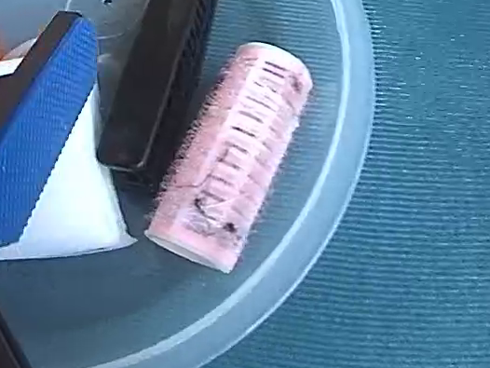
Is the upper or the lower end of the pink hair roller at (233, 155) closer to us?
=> lower
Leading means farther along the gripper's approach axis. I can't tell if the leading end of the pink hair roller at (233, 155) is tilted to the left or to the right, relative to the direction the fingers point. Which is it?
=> right
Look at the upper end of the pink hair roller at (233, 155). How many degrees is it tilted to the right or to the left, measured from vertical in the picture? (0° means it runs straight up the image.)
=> right by 24 deg
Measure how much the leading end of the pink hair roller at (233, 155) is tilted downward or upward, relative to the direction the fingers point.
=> up by 23 deg
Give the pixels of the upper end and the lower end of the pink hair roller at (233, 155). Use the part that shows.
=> (280, 48) and (186, 259)
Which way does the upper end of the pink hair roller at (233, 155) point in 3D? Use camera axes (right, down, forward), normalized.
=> [0.36, -0.88, 0.30]
